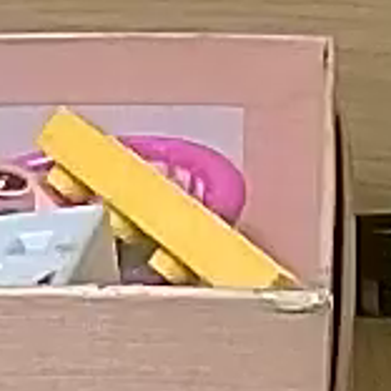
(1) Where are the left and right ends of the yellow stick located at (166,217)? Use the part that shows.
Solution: (40,128) and (291,308)
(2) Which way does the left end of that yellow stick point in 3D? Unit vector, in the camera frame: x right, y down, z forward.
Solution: x=-0.61, y=-0.45, z=0.65
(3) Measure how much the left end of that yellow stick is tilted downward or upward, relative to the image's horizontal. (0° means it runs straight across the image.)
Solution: up by 36°
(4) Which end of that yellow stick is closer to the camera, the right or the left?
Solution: right
